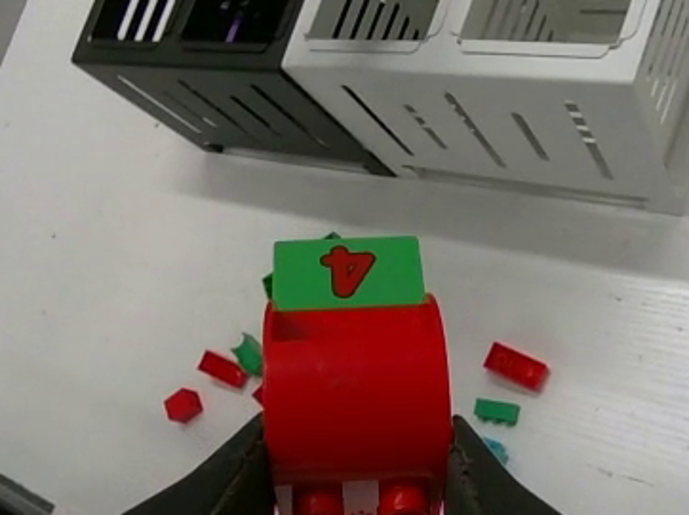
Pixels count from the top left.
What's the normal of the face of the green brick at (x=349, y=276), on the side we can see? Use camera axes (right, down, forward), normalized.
(0.01, -0.69, -0.72)
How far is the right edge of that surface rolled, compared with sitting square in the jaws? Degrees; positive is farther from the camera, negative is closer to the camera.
3
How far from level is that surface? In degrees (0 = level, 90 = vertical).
38 degrees
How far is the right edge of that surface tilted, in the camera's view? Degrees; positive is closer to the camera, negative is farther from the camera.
-1
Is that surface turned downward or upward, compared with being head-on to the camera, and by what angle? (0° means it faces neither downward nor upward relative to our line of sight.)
Up by 42 degrees
